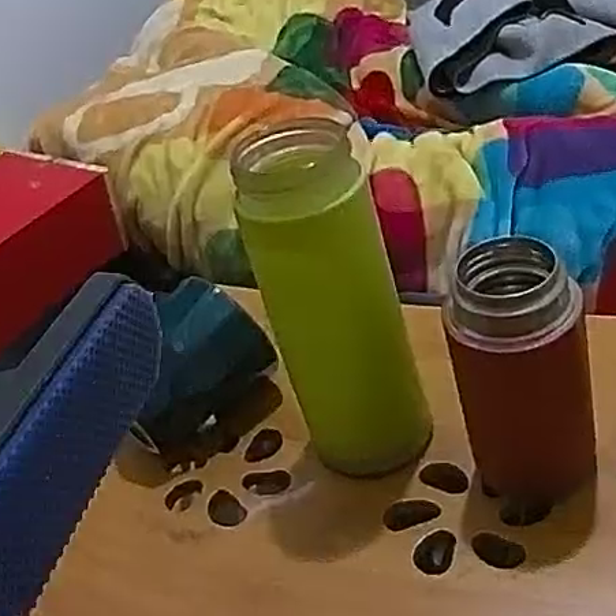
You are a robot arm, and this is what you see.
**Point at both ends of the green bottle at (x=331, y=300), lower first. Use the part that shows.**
(x=391, y=469) and (x=278, y=127)

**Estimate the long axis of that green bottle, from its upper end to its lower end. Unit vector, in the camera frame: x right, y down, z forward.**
x=0.27, y=0.79, z=0.55

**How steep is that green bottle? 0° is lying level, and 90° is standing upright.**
86°

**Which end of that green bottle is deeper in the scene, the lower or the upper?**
the lower end

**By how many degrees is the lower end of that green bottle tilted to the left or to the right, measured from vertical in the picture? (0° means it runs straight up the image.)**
to the right by 18°

